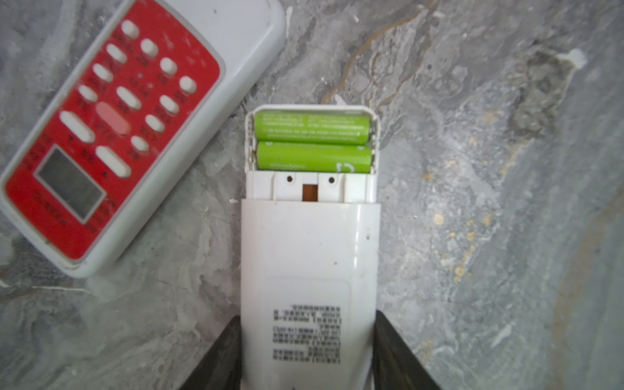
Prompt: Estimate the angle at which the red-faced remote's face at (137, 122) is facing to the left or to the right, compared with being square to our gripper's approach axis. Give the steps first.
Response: Normal (right, down, forward): x=-0.01, y=0.03, z=-1.00
Fingers: x=-0.04, y=-0.42, z=0.90
Result: left by 3°

